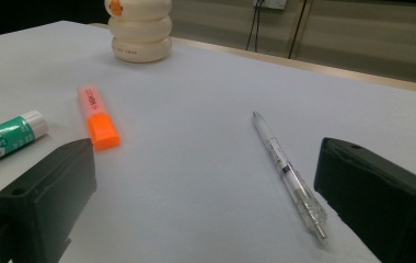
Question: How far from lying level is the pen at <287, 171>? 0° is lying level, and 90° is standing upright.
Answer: 1°

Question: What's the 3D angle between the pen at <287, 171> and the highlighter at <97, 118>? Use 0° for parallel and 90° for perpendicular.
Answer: 21°

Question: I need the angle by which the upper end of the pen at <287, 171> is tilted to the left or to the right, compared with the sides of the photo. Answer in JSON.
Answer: {"direction": "left", "degrees": 31}

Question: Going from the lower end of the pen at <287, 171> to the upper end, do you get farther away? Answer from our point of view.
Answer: yes

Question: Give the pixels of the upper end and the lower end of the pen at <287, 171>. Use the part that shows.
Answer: <252, 112> and <328, 241>

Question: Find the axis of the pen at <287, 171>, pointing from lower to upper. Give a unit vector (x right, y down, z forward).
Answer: [-0.18, -0.62, 0.77]

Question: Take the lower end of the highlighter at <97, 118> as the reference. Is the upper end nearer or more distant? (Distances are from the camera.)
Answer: more distant

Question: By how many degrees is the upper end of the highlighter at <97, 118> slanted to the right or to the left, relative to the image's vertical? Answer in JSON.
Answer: {"direction": "left", "degrees": 21}

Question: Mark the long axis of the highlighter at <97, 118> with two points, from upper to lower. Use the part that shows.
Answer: <84, 86> and <109, 149>

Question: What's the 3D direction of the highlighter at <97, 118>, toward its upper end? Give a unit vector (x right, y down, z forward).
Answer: [-0.53, -0.55, 0.65]

